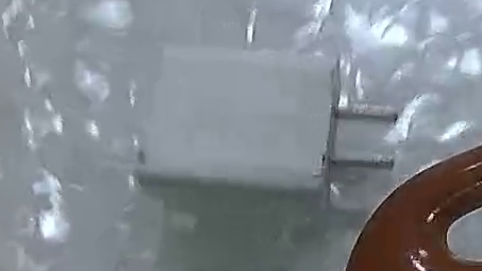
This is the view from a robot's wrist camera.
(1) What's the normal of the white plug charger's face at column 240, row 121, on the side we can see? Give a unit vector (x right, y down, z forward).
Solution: x=-0.19, y=-0.43, z=-0.88
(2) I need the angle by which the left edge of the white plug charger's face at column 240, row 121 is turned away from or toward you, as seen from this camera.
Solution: 12° away from me
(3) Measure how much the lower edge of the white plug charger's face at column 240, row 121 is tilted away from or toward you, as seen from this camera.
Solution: 27° toward me
